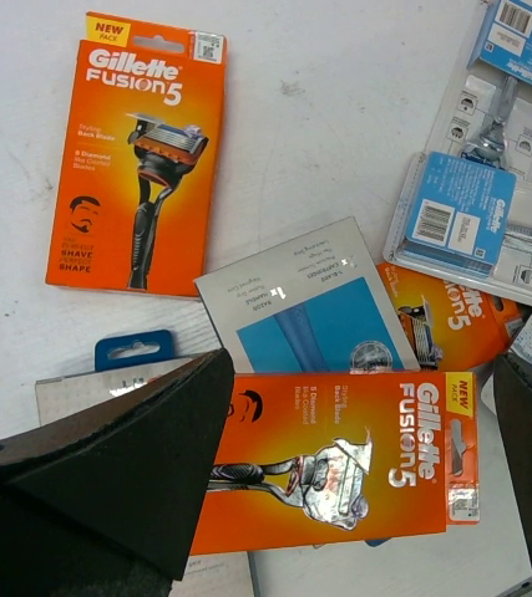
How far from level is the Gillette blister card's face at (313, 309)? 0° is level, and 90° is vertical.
2°
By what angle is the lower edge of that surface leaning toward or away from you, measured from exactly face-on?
4° toward me
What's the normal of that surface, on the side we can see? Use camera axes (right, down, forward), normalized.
(-0.04, -0.08, -1.00)
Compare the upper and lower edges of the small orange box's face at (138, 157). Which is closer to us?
the lower edge
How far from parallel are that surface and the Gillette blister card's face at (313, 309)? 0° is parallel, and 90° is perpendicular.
2°
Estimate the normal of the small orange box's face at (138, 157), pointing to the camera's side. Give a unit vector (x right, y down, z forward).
(-0.01, -0.12, -0.99)
